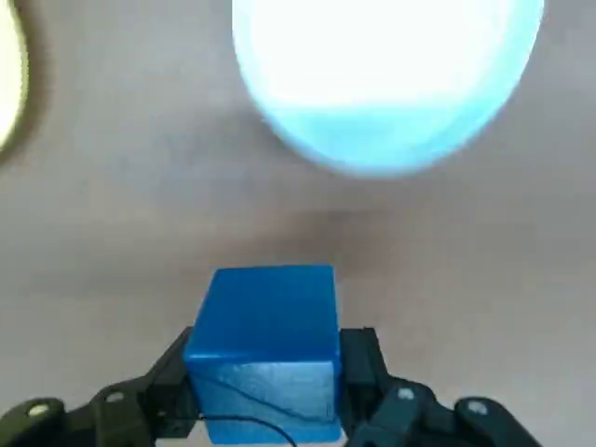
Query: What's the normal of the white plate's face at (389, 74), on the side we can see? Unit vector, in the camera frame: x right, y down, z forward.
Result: [0.03, 0.33, -0.94]
